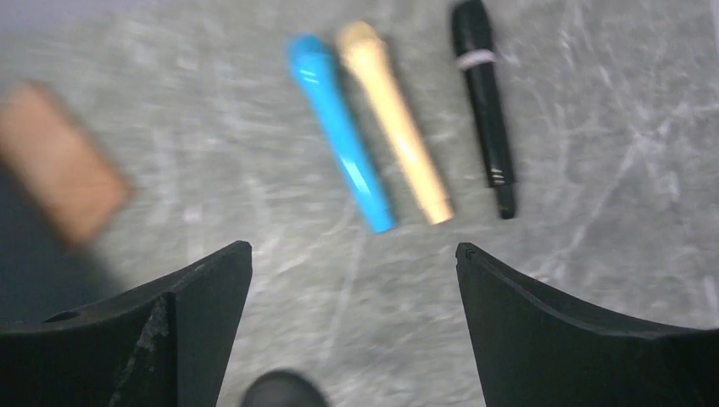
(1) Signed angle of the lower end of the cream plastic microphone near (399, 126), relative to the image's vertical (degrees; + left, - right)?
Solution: -25
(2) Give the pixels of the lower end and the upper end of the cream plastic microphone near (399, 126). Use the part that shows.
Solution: (443, 221) and (351, 23)
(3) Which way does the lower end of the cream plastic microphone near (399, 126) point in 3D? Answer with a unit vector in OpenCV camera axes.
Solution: x=0.42, y=0.91, z=-0.02
